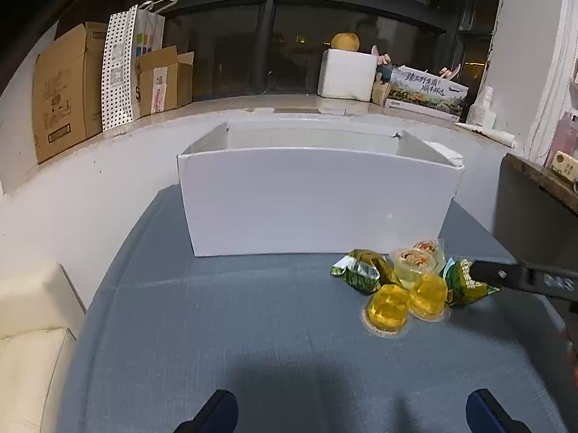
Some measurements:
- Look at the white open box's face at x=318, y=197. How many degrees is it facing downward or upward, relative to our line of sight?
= Down by 26°.
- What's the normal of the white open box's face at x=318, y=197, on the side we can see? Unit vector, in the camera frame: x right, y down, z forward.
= (-0.01, 0.49, -0.87)
